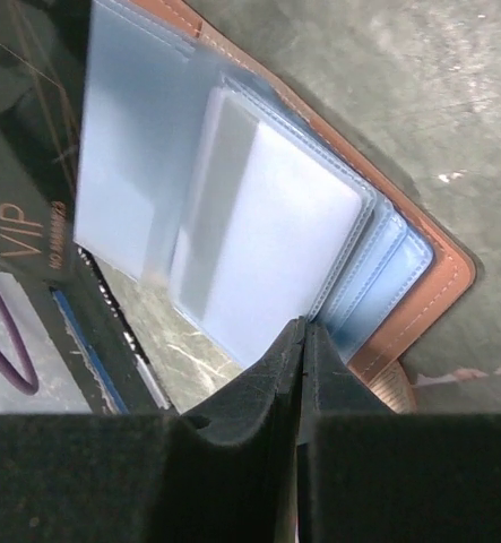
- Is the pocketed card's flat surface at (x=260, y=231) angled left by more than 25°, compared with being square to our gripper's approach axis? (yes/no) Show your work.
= Normal (right, down, forward): (-0.65, 0.38, -0.66)
Fingers: (0.10, -0.77, 0.63)
Result: yes
